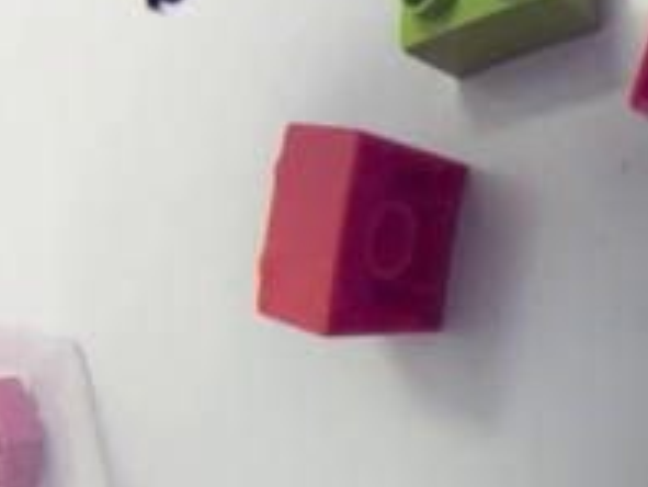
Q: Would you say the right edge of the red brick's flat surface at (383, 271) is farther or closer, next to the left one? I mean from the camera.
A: Farther.
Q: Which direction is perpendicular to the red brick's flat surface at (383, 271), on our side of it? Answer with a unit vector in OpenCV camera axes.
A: (0.68, 0.15, -0.72)
